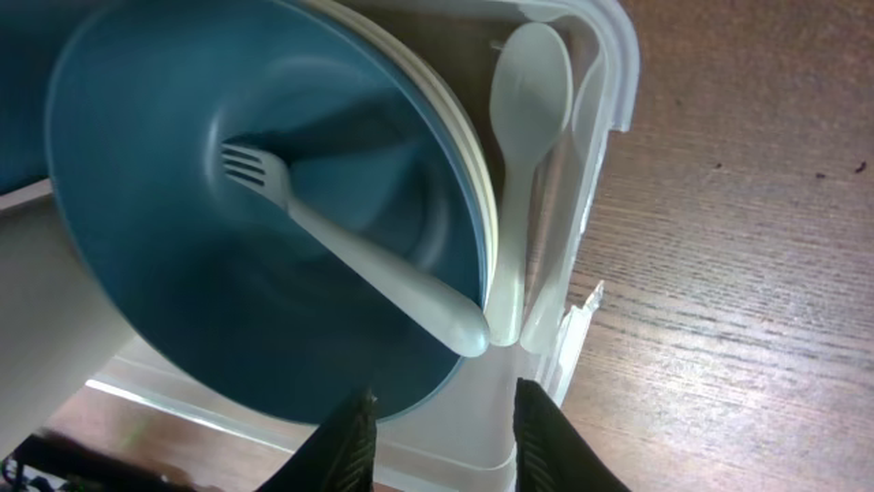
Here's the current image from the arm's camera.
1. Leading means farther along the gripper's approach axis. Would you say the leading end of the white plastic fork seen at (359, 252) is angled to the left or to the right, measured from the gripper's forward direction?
left
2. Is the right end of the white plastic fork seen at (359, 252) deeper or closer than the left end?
closer
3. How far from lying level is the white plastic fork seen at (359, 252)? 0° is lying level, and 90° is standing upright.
29°
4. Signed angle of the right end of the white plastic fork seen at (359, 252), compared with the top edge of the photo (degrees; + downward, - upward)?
37
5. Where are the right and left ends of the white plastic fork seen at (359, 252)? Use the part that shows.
(487, 347) and (222, 148)
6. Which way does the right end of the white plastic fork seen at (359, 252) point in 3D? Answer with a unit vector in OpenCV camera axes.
[0.70, 0.44, -0.57]
